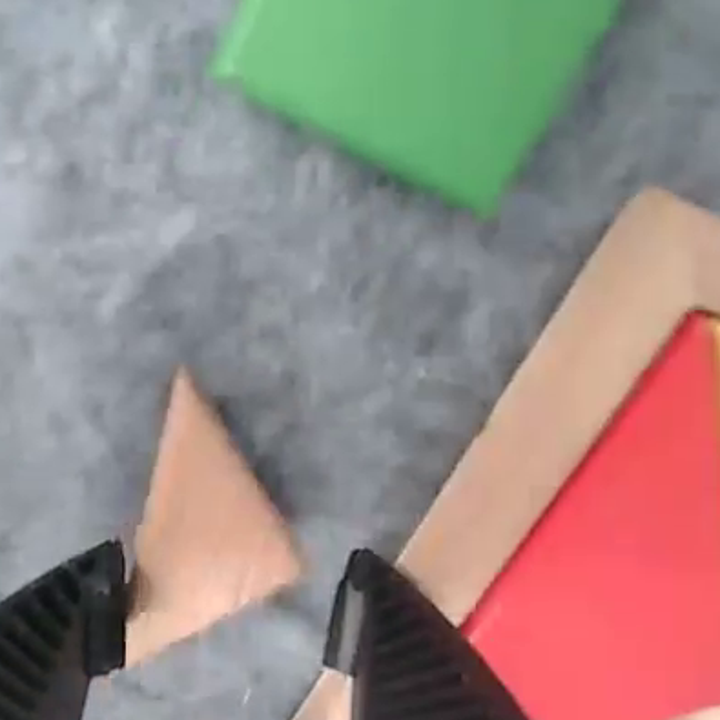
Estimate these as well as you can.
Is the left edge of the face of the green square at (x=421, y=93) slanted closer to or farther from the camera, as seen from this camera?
Closer to the camera
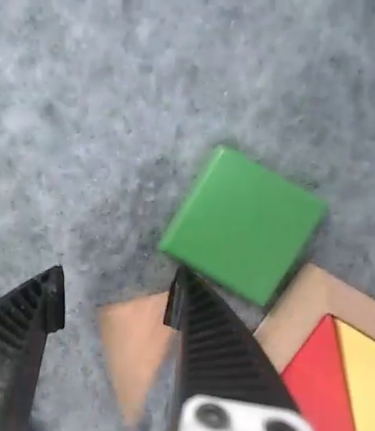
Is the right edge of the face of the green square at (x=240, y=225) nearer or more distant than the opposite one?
More distant
